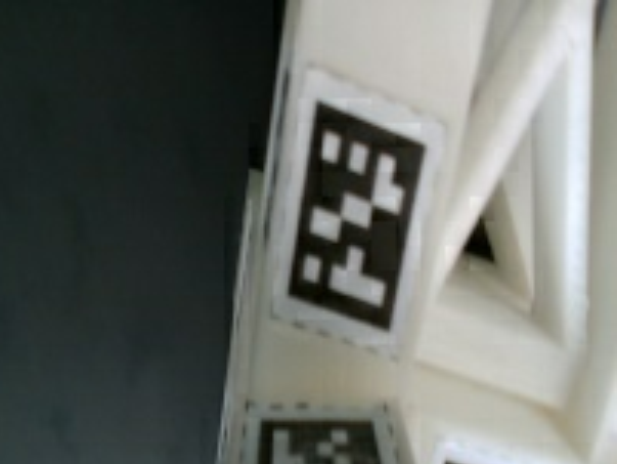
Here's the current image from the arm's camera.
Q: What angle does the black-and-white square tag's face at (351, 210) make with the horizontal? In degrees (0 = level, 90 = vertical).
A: 2°
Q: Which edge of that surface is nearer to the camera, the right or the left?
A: the left edge
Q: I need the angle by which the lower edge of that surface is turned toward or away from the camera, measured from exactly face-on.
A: 11° away from the camera
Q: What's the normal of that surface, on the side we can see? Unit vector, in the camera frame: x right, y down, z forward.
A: [0.10, 0.21, -0.97]
